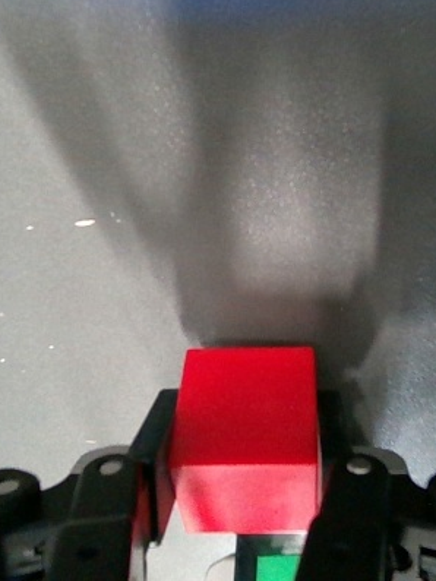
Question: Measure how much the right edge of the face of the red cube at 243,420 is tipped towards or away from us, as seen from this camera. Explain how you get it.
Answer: Normal (right, down, forward): (-0.08, -0.70, -0.71)
Result: Towards by 3°.

